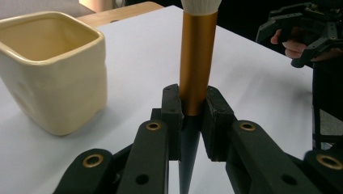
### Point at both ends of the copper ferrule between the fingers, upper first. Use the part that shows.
(200, 11) and (190, 115)

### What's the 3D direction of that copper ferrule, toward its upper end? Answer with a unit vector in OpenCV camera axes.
(0.03, -0.89, -0.46)

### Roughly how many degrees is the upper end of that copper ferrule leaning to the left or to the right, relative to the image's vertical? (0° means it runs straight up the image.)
Right by 5°

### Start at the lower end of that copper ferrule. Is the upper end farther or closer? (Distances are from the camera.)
Closer

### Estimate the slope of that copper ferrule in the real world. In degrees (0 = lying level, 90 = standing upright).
69°

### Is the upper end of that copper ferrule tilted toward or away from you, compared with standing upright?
Away

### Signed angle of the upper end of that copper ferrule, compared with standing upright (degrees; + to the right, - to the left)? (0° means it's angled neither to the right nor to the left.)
-15

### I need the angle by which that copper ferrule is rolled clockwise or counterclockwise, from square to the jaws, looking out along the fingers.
CW by 2°

